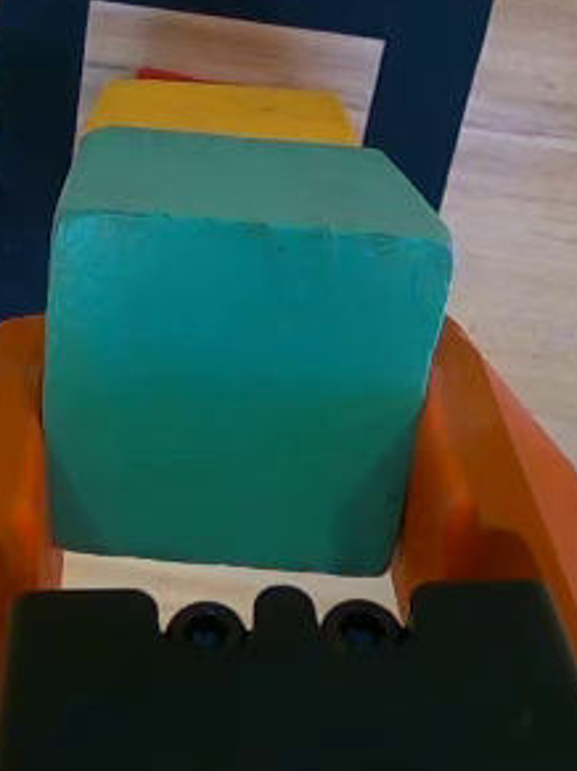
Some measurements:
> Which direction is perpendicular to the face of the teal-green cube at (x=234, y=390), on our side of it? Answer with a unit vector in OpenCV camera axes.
(0.09, 0.46, -0.88)
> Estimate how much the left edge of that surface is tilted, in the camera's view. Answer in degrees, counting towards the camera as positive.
3
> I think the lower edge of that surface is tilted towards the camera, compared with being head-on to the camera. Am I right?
no
